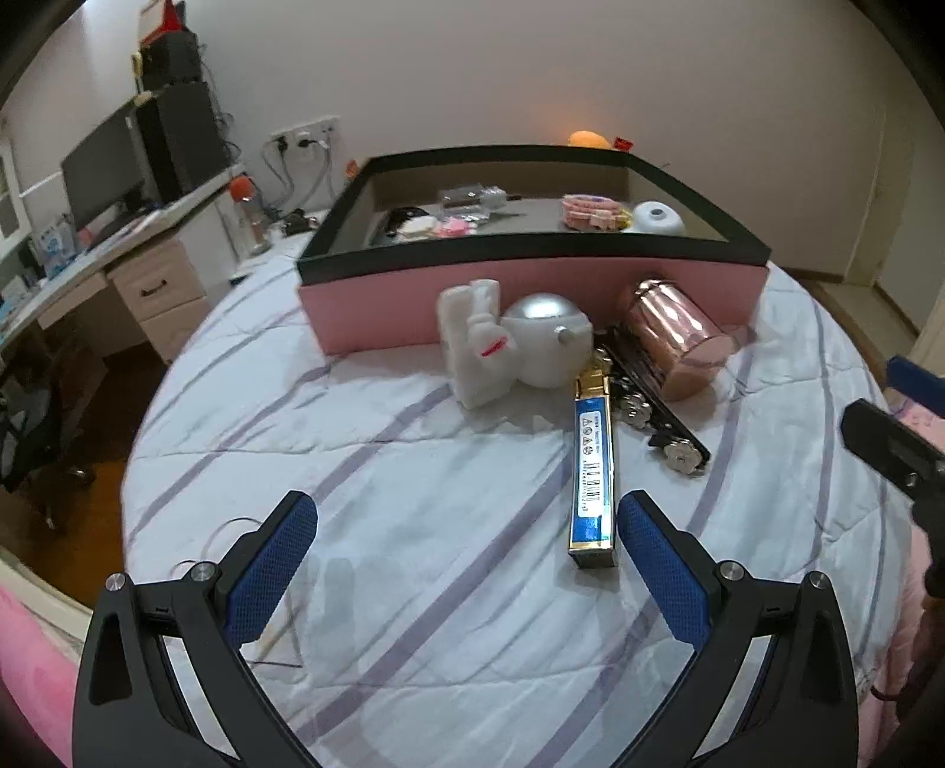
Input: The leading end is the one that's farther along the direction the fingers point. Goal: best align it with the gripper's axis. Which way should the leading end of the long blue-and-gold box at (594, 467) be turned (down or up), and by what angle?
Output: turn it 31° down
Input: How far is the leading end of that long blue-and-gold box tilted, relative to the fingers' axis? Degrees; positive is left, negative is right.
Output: -13
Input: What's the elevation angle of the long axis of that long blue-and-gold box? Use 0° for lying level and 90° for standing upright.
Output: 2°
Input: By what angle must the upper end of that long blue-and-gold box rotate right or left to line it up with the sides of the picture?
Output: turn it 1° right
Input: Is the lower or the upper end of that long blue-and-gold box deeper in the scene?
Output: the upper end
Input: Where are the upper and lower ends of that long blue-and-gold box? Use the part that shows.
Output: (589, 367) and (593, 567)
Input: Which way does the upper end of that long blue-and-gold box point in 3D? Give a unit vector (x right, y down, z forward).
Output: x=0.18, y=-0.69, z=0.70
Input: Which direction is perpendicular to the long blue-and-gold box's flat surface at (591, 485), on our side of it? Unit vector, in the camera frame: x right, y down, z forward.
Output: x=-0.27, y=-0.72, z=-0.64
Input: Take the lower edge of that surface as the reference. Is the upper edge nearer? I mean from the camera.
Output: no
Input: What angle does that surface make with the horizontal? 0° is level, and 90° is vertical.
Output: 14°
